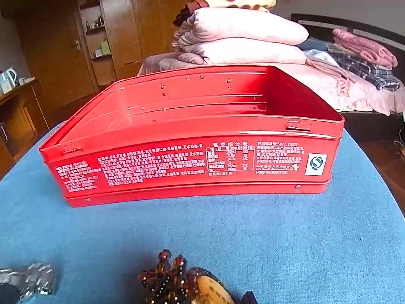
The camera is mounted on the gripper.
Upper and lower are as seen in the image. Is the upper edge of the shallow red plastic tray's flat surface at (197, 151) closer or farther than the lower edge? closer
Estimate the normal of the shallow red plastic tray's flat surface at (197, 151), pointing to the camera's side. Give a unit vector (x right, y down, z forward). [-0.02, 0.50, -0.87]
